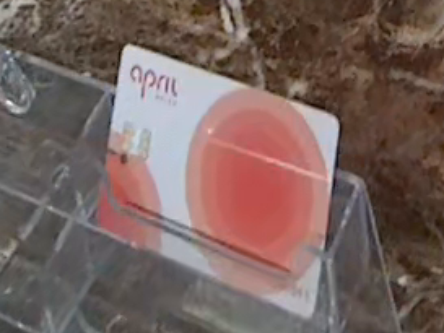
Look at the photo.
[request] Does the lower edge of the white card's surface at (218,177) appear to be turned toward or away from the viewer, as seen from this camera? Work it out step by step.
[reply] Normal (right, down, forward): [-0.53, 0.26, -0.80]
Result: away
